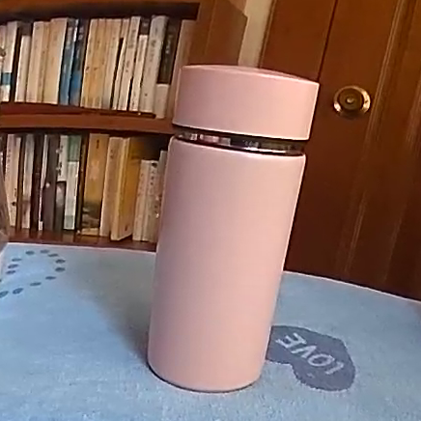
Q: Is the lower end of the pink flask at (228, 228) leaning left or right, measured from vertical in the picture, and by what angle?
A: 7° left.
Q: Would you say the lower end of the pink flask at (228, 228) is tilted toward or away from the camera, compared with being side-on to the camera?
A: Away from the camera.
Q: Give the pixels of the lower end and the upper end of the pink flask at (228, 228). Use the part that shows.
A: (210, 392) and (249, 67)
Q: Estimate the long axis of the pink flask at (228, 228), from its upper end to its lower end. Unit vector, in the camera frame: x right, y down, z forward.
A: (-0.09, 0.97, 0.23)
